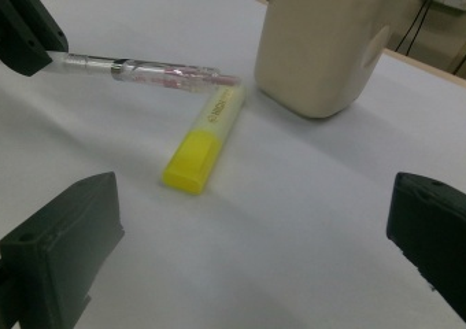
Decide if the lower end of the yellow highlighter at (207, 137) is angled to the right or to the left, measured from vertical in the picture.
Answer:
left
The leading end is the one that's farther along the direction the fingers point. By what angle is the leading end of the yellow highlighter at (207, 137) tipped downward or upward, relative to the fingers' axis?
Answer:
up by 23°
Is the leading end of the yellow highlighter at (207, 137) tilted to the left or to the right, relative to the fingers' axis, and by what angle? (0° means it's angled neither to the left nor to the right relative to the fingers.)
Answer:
right by 16°
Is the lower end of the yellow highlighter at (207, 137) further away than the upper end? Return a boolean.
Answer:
false
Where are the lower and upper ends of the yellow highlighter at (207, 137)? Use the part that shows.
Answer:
(178, 190) and (236, 82)
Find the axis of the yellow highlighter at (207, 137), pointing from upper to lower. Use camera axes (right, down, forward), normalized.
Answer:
x=-0.25, y=0.64, z=-0.73
